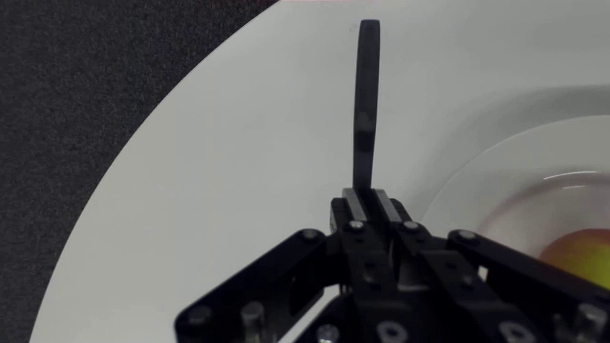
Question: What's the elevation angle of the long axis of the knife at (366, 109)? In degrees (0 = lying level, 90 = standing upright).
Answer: 10°

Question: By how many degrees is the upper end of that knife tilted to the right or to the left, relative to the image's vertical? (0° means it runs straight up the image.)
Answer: to the right by 2°

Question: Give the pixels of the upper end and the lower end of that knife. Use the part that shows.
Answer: (370, 19) and (362, 190)

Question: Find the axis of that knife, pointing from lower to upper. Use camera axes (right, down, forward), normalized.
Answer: (0.02, -0.99, -0.13)

